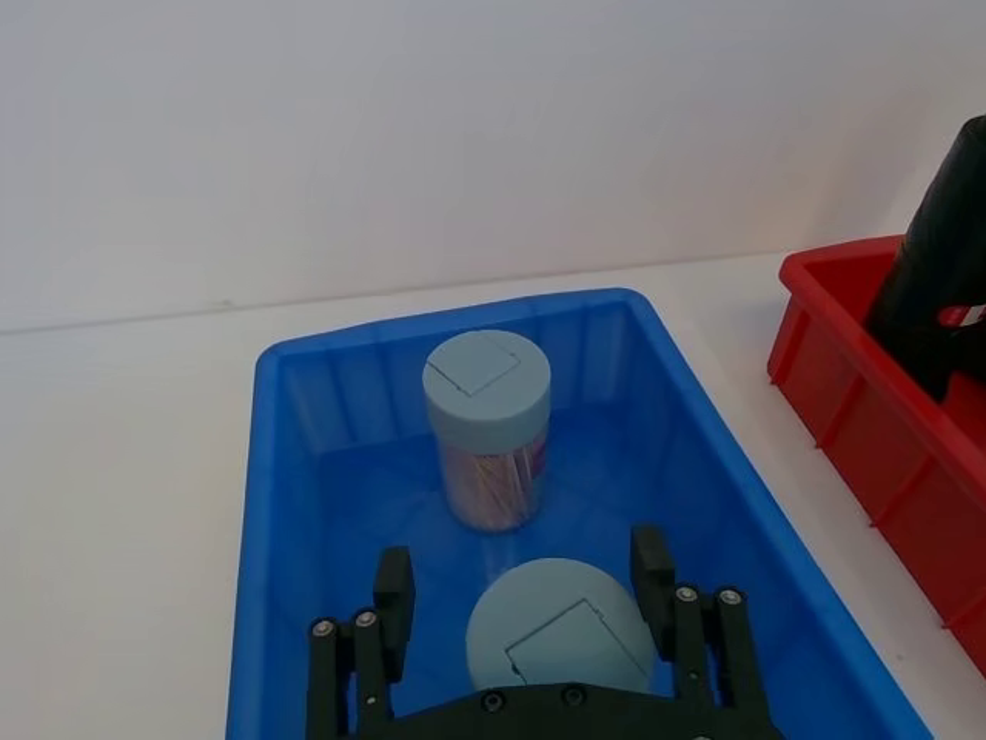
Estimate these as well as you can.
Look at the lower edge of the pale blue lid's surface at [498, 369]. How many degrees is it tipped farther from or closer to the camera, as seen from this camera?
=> Closer to the camera by 43 degrees.
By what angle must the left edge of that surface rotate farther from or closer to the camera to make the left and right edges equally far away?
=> Turn it farther from the camera by 3 degrees.
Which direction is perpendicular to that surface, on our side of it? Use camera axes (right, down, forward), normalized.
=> (0.03, -0.68, -0.74)
